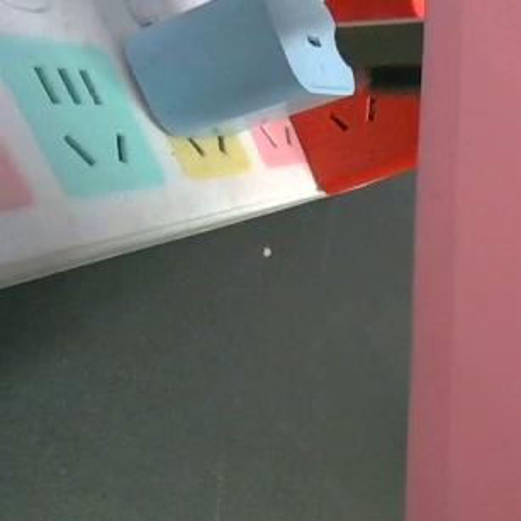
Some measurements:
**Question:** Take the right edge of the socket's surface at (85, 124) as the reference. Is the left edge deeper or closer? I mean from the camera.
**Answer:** closer

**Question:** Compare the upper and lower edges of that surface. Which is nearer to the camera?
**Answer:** lower

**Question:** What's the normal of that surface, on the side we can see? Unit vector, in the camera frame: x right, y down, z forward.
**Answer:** x=0.79, y=-0.28, z=-0.54

